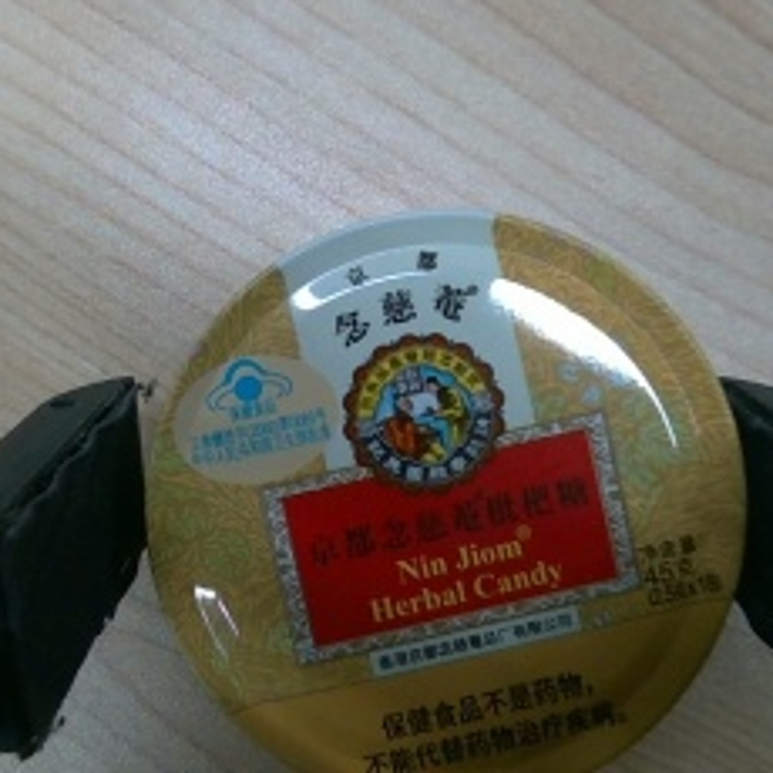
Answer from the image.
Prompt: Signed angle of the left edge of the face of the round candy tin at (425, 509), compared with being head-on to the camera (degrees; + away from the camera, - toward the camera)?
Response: -6

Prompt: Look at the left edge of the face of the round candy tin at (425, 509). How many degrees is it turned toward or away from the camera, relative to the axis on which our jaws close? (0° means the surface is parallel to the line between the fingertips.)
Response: 0 degrees

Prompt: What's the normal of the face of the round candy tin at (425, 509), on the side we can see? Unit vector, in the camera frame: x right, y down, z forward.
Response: [0.05, 0.04, -1.00]

